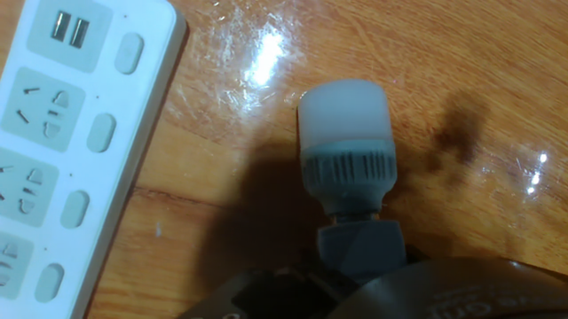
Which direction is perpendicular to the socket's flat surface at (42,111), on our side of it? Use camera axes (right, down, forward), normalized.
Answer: [0.03, 0.13, -0.99]
